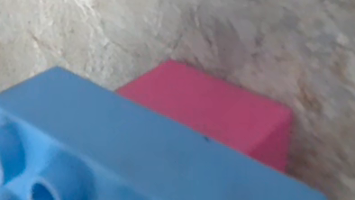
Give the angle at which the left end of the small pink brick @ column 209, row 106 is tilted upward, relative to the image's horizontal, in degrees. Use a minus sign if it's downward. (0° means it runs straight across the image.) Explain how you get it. Ends: left column 126, row 69; right column 294, row 145
Result: 24
